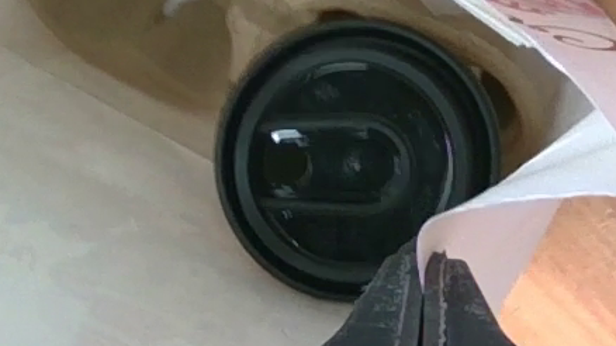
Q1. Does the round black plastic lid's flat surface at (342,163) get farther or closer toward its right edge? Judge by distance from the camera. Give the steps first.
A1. Normal (right, down, forward): [-0.22, 0.07, -0.97]
Result: closer

